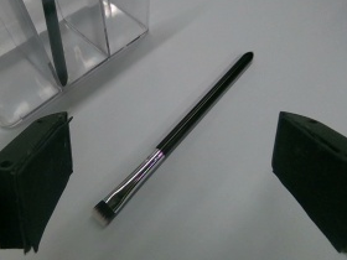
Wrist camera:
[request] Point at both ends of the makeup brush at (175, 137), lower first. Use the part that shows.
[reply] (98, 220) and (252, 52)
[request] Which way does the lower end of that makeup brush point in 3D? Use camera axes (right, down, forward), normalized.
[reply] x=-0.63, y=0.67, z=-0.39
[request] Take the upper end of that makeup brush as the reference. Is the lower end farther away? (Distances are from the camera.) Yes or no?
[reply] No
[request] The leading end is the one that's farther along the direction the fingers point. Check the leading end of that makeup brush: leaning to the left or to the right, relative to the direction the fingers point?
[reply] Right
